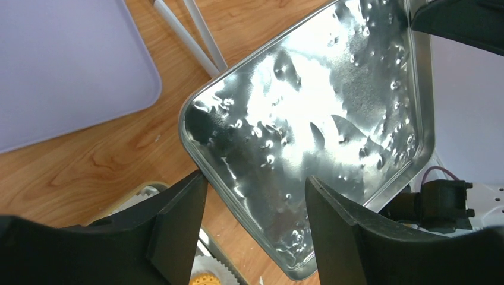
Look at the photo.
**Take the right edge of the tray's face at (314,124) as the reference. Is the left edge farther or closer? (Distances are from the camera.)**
Closer.

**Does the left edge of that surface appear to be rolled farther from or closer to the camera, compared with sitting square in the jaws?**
Closer.

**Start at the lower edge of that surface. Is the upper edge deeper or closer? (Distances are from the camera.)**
Closer.

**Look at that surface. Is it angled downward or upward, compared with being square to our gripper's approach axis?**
Up.

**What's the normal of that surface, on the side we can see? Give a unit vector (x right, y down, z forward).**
x=0.47, y=0.27, z=-0.84

